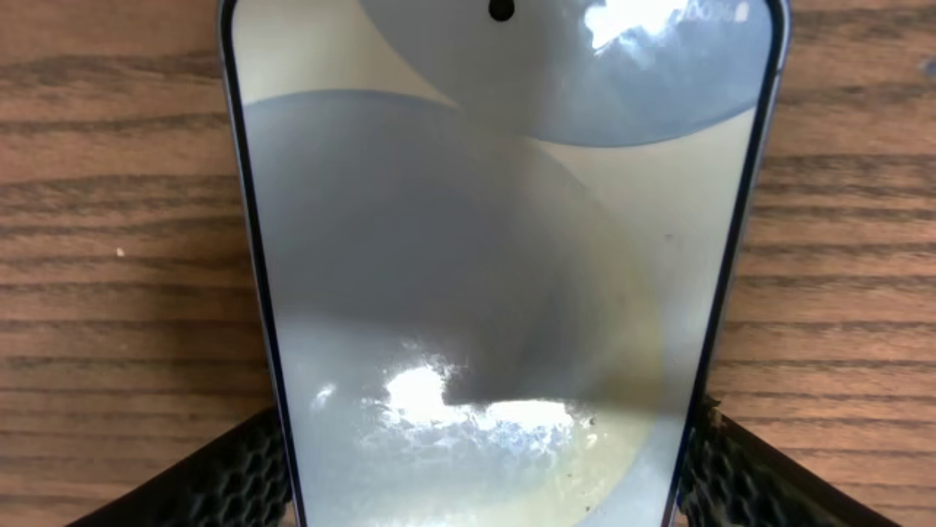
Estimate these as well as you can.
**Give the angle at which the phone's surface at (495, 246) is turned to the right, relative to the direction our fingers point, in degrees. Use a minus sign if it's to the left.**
-1

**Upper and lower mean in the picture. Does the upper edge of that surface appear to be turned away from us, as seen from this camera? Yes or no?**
No.

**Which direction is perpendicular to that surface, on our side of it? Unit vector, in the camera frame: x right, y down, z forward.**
[-0.02, 0.38, -0.93]

